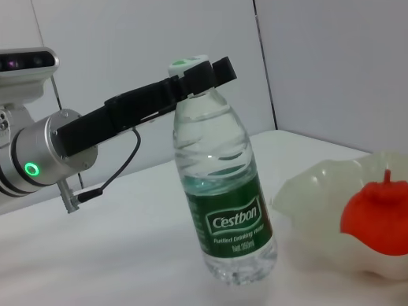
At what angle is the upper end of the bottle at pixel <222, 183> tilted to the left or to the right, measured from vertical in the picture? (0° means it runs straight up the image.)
To the left by 13°
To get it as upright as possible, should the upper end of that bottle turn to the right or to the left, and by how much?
Turn it to the right by 2°
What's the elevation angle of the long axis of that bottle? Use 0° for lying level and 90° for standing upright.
87°
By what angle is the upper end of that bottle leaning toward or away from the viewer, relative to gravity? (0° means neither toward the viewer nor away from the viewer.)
Away from the viewer by 3°
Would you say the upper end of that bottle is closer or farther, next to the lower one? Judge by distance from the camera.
Closer
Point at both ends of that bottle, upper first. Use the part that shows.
<200, 89> and <245, 283>
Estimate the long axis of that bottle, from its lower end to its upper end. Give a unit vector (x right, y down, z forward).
x=-0.22, y=-0.94, z=-0.24
